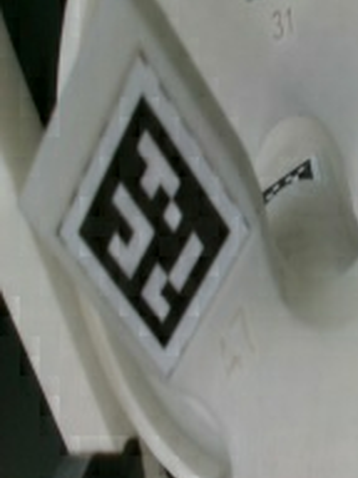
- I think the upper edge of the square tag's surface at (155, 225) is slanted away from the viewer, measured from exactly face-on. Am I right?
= nope
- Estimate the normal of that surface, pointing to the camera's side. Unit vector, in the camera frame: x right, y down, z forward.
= [-0.24, 0.31, -0.92]
